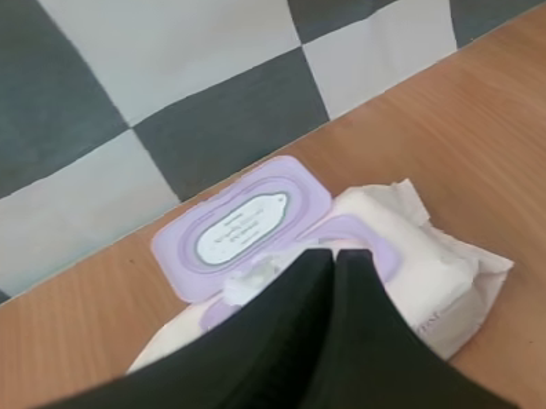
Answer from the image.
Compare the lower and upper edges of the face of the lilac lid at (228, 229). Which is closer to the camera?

Lower.

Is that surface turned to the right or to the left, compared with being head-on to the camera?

Left.

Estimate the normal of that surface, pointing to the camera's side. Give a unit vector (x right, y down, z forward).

[-0.33, -0.54, -0.78]

